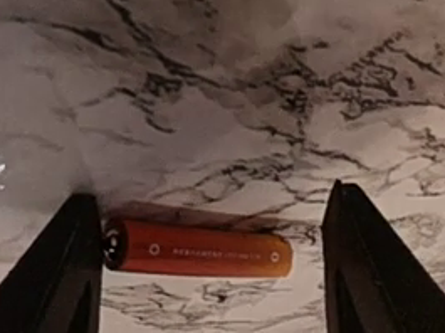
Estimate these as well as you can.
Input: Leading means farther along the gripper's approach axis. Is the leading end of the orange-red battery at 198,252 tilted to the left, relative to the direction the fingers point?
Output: No
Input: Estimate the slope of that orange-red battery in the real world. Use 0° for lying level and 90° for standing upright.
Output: 0 degrees
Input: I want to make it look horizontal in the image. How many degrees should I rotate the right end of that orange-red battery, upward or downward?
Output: Turn it upward by 4 degrees
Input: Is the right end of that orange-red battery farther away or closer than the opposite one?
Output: Farther away
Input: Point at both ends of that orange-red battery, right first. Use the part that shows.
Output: 291,255 and 105,244
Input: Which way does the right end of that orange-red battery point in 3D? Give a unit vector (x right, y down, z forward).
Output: (0.77, 0.13, 0.62)
